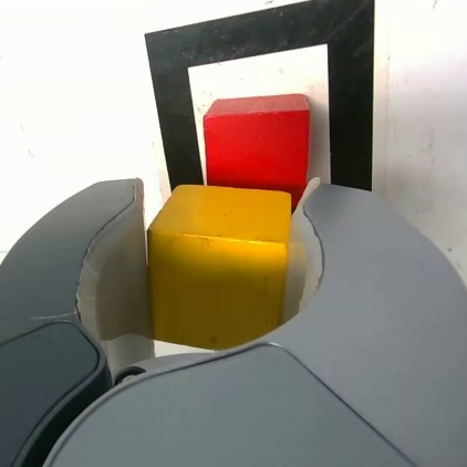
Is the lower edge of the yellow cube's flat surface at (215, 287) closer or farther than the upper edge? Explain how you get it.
Normal (right, down, forward): [-0.12, 0.34, -0.93]
Result: Farther

